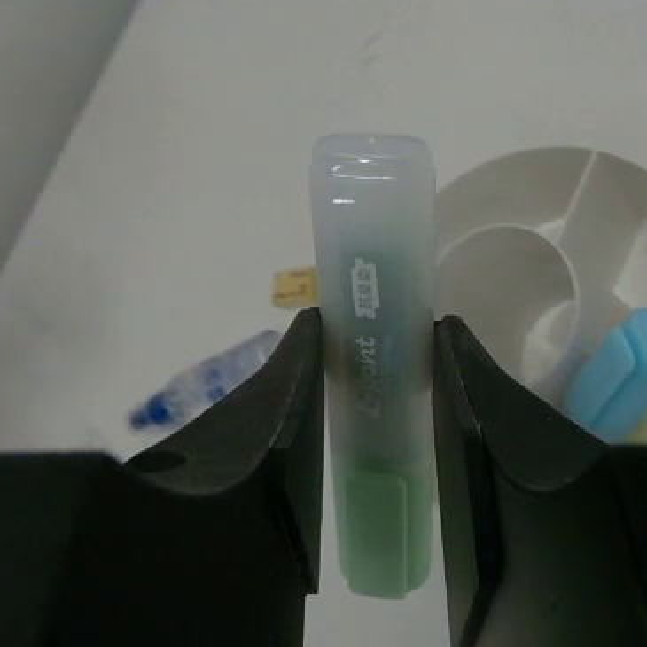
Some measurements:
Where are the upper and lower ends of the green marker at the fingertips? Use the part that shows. (375, 134) and (385, 599)
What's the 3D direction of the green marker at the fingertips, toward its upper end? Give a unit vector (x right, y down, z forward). [-0.05, -0.90, -0.42]
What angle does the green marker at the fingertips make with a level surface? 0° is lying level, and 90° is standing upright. 35°
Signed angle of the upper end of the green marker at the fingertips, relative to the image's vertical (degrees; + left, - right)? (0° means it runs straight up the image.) 1
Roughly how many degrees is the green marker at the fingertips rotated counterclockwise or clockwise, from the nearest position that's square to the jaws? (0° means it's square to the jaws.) Counterclockwise by 1°
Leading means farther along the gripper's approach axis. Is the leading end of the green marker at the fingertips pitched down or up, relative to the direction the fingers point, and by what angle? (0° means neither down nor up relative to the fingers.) Up by 59°
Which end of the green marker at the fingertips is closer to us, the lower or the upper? The upper end
